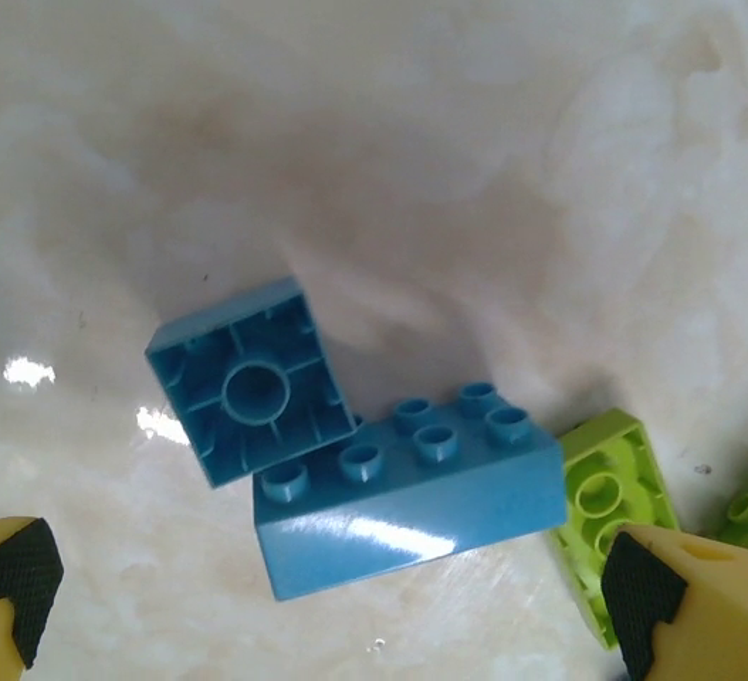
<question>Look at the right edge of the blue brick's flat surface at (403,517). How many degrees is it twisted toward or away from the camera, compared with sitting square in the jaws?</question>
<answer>away from the camera by 8 degrees</answer>
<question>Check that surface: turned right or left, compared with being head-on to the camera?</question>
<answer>right</answer>
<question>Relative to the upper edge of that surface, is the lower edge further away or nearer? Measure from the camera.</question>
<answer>further away</answer>
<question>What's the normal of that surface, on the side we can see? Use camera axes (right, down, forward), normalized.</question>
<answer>x=0.22, y=0.23, z=-0.95</answer>
